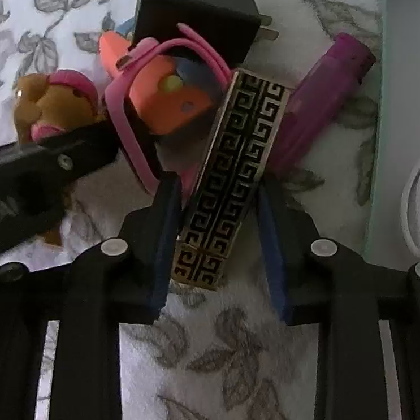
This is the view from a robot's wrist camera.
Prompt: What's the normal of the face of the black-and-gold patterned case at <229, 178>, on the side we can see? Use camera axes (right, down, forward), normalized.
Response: x=0.03, y=0.38, z=-0.92

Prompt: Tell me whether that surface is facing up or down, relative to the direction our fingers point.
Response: up

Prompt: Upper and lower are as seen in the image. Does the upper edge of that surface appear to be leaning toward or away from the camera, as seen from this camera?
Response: toward

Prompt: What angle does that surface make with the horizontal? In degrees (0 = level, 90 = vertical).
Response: 35 degrees

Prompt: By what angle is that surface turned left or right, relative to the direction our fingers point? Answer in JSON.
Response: {"direction": "right", "degrees": 2}

